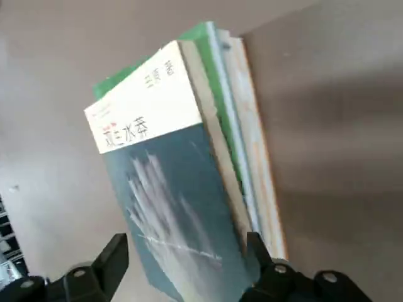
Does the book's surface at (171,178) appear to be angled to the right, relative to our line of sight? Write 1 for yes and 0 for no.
0

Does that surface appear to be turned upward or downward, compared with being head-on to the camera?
down

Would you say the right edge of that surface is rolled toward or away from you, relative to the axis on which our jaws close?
toward

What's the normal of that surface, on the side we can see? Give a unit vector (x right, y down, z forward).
x=-0.69, y=0.29, z=-0.66

